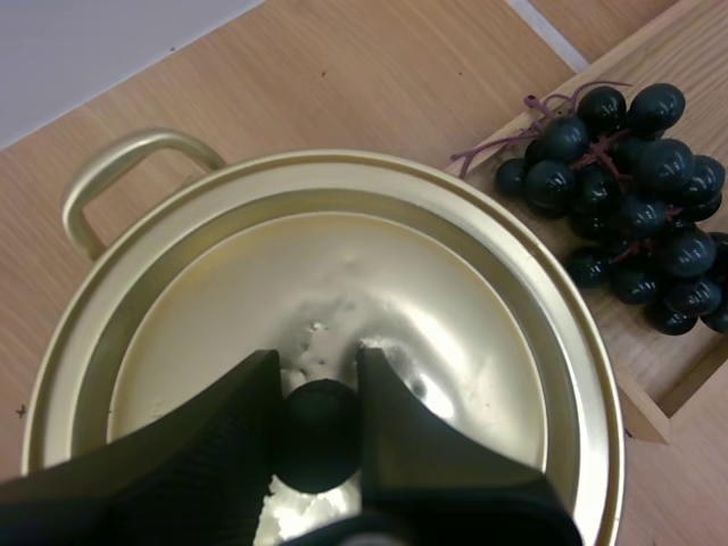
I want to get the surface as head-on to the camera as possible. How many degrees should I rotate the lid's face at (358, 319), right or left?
turn it left by 2 degrees
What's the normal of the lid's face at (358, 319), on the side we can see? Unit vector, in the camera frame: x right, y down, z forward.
[0.05, -0.14, -0.99]
